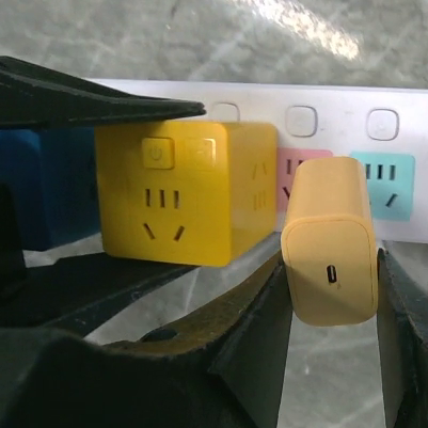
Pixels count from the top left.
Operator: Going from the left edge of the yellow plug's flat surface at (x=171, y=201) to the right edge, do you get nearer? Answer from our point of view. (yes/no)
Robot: yes
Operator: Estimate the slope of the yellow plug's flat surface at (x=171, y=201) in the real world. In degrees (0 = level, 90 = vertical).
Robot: 3°
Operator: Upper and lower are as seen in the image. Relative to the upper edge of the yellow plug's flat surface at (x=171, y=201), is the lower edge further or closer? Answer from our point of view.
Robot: further
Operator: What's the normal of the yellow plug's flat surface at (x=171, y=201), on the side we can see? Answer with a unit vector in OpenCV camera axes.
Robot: [-0.42, 0.22, -0.88]
